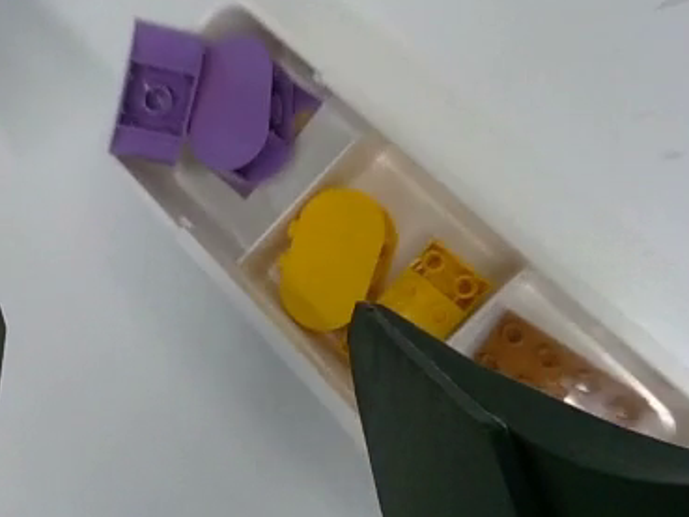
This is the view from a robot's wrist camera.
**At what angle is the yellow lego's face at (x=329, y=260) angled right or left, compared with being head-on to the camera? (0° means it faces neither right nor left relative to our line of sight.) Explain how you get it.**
Normal (right, down, forward): [-0.07, -0.15, -0.99]
Result: left by 5°

